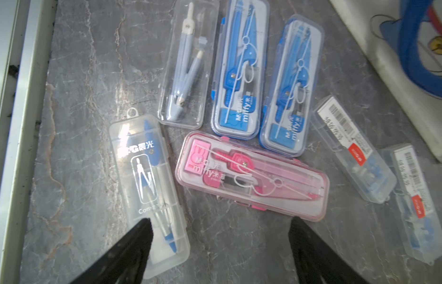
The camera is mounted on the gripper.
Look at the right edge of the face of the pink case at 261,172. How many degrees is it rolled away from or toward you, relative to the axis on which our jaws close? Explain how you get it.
Normal (right, down, forward): (0.18, -0.16, -0.97)
Line between the fingertips: (1.00, 0.01, 0.02)
Result: away from me by 10 degrees

